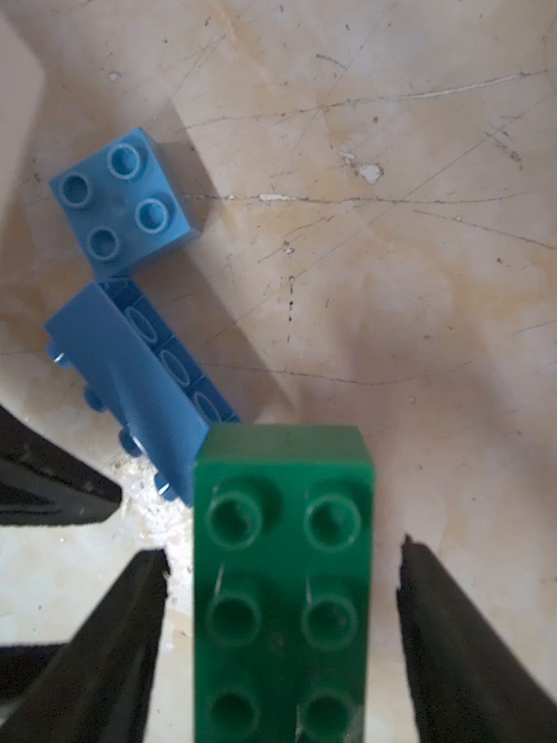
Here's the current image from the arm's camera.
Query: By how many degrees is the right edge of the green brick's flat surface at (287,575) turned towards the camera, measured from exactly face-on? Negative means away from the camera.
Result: -1
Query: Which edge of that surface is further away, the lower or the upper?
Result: The lower edge.
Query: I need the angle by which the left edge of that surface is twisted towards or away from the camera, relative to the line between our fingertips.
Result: 0°.
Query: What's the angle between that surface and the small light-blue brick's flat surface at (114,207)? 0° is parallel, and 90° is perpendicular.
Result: 7°.
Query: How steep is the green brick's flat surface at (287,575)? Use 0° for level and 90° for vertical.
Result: 6°.
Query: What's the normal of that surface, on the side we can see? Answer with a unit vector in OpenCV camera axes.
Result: x=0.01, y=0.10, z=-0.99
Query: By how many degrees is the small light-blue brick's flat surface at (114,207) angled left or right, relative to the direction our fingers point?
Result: 1° right.
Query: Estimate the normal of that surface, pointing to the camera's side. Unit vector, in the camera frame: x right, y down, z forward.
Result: x=0.01, y=0.21, z=-0.98
